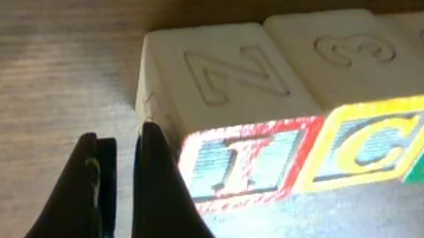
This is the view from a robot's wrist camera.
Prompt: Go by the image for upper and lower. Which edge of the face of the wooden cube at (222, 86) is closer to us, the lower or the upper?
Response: Lower.

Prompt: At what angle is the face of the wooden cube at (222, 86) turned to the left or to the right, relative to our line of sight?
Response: Right by 13°.

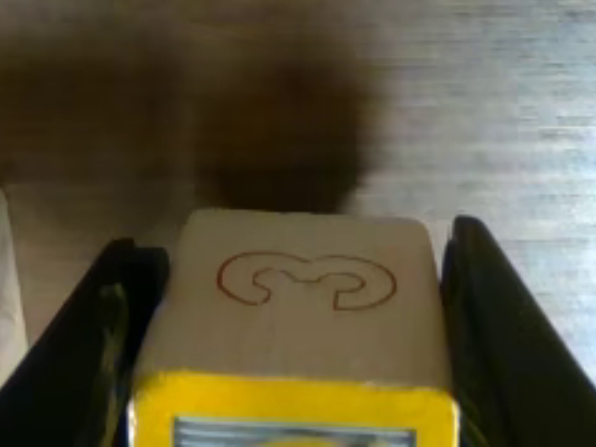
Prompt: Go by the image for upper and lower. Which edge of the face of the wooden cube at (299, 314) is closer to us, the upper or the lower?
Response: Lower.

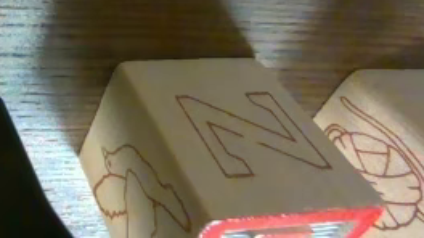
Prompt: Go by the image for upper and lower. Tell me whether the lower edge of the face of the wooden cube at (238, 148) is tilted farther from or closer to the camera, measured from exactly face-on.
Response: Closer.

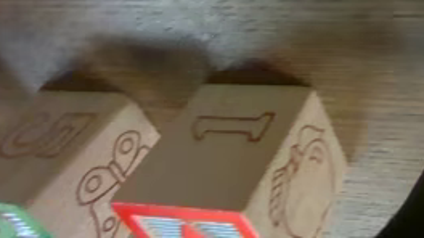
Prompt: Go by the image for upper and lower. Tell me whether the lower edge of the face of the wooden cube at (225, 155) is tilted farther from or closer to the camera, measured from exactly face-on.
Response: Closer.

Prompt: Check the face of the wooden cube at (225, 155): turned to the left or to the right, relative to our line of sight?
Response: Left.

